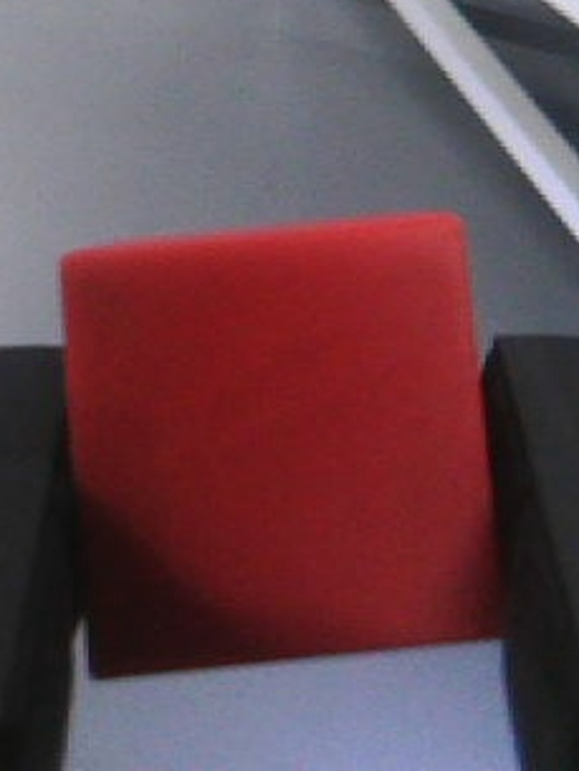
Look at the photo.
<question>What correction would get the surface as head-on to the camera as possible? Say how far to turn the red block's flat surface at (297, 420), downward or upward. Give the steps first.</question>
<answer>Normal (right, down, forward): [0.09, 0.28, -0.95]
Result: turn it upward by 18 deg</answer>
